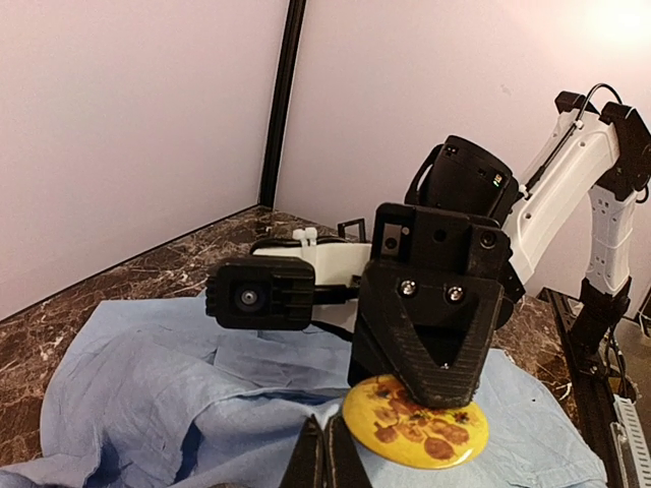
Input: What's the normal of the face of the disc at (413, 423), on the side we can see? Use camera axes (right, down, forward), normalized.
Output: (0.11, -0.97, -0.21)
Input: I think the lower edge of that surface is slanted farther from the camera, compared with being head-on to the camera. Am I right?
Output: no
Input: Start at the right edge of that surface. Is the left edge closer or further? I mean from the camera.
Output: closer
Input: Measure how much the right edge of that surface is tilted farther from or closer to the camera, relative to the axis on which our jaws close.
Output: farther from the camera by 7°
